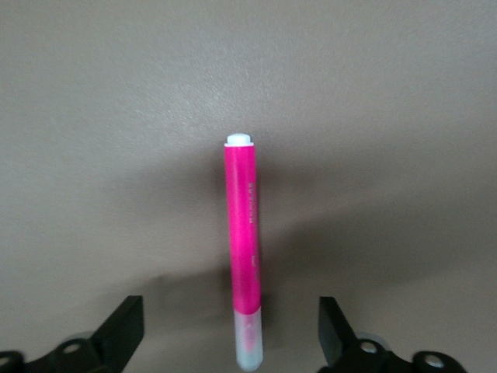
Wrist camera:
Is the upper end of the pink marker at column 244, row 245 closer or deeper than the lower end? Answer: closer
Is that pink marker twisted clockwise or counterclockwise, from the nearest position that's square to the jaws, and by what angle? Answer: counterclockwise by 1°
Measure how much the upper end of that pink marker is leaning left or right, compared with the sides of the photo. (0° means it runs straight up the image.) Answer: left by 3°
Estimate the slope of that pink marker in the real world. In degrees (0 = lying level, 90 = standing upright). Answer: 3°
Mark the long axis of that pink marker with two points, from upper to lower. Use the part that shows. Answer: column 239, row 133 and column 249, row 371
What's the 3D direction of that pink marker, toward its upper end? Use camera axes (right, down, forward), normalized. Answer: (-0.04, -0.98, -0.22)
